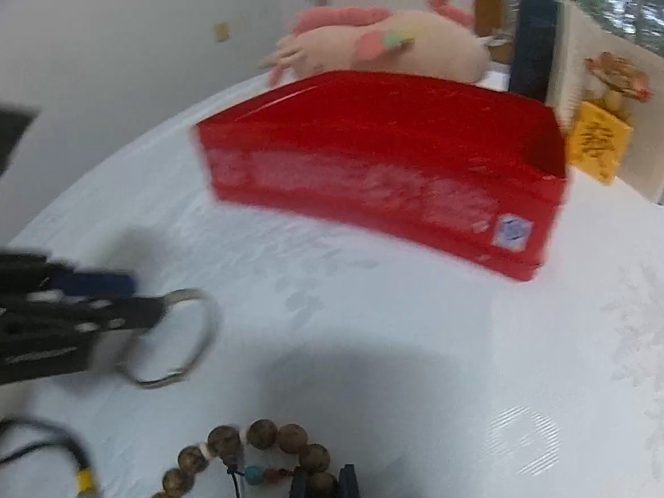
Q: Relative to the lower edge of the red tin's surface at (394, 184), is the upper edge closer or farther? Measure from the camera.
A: Closer
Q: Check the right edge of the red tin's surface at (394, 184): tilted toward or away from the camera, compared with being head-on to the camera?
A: Toward
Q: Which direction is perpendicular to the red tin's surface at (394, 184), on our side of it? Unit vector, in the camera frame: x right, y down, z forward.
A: (-0.48, 0.55, -0.68)
